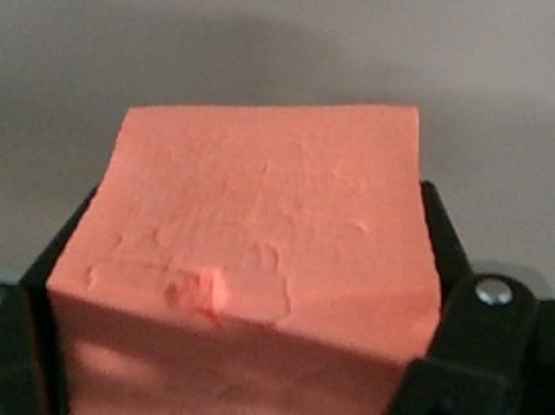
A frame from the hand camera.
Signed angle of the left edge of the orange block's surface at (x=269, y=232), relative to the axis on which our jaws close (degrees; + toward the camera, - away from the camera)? 0
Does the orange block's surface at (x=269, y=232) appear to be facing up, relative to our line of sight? Yes.
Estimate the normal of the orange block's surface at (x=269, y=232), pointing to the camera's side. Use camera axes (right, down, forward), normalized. [-0.04, -0.76, -0.65]
